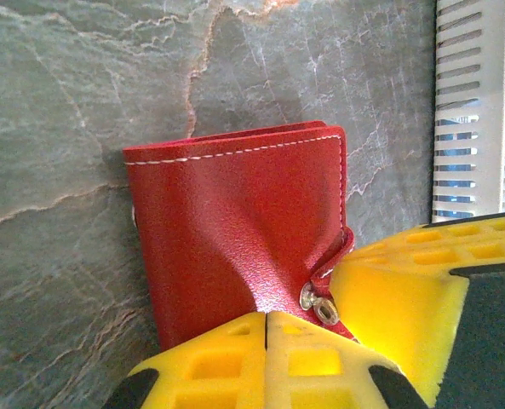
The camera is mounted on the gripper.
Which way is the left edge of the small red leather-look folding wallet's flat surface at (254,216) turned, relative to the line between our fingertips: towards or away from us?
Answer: towards us
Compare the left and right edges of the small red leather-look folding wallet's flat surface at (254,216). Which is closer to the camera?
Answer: the left edge
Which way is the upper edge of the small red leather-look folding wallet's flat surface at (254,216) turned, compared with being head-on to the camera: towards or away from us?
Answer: towards us
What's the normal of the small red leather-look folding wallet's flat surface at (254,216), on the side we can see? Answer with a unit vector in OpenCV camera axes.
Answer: x=0.64, y=0.12, z=-0.76
